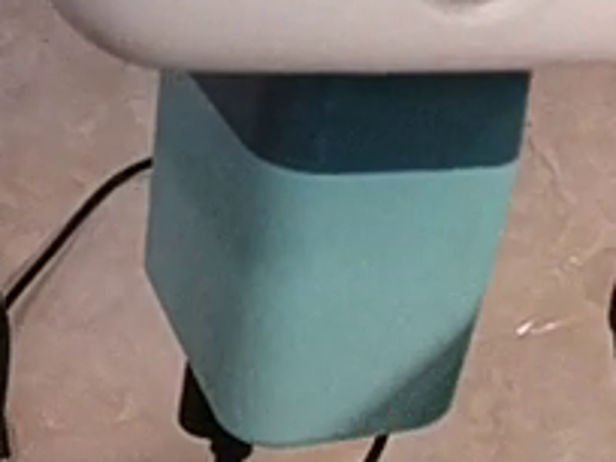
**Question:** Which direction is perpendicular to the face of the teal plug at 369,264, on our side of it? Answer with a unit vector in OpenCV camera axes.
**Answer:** x=0.27, y=0.57, z=-0.77

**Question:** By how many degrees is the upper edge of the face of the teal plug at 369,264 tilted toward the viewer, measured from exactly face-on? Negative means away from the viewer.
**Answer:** 39

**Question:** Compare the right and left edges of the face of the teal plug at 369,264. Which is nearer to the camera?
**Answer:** The left edge.

